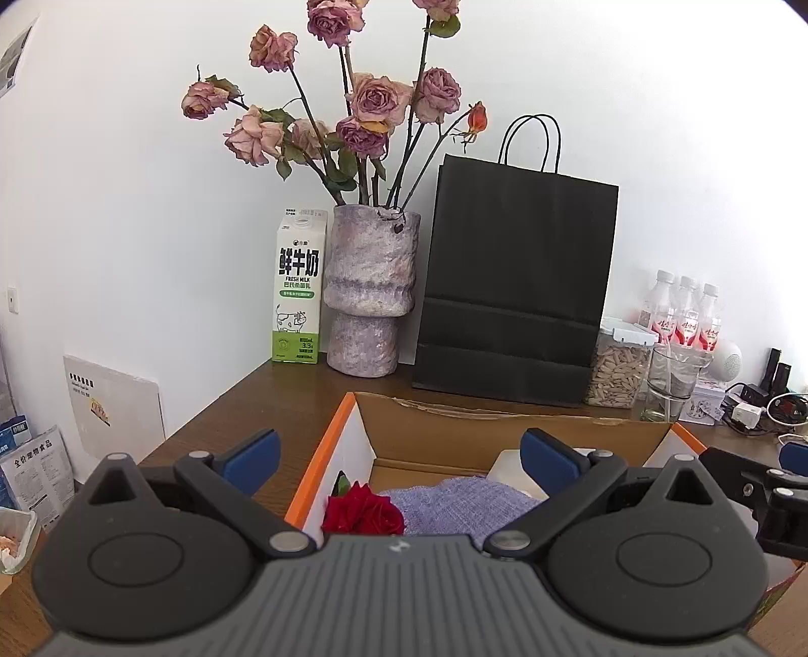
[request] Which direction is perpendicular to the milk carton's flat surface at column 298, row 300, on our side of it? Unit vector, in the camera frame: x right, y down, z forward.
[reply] x=0.14, y=0.23, z=-0.96
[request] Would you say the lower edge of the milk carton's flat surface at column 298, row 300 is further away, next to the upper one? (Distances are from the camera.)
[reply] yes
